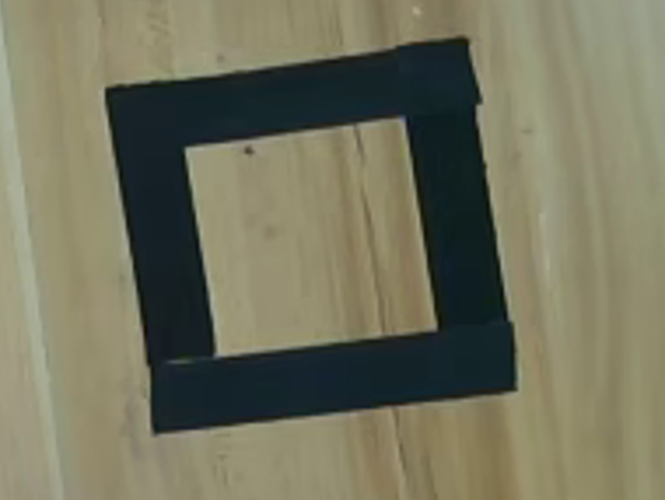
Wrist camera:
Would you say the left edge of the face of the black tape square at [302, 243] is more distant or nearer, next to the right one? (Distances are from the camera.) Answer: Nearer.
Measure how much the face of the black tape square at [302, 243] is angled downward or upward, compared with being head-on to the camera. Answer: 15 deg upward.
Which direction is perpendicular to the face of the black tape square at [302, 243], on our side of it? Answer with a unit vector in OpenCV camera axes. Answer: x=0.29, y=-0.24, z=-0.93
